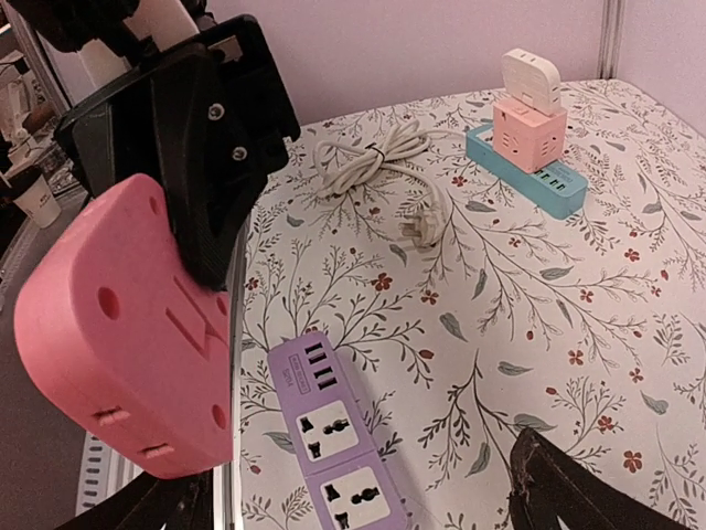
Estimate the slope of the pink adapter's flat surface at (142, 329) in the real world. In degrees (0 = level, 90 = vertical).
86°
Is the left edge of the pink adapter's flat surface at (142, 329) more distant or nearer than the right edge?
Nearer
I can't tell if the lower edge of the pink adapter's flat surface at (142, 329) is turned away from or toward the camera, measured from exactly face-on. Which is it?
Toward the camera
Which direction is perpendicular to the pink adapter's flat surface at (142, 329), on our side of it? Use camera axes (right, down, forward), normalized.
(0.93, -0.38, 0.00)
